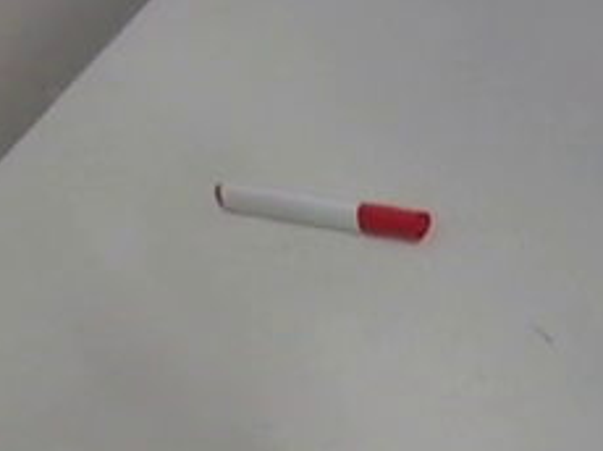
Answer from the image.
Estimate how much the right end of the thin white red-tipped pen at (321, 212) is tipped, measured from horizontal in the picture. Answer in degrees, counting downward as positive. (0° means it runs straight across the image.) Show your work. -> Ends: right (430, 229); left (214, 195)
Result: 9
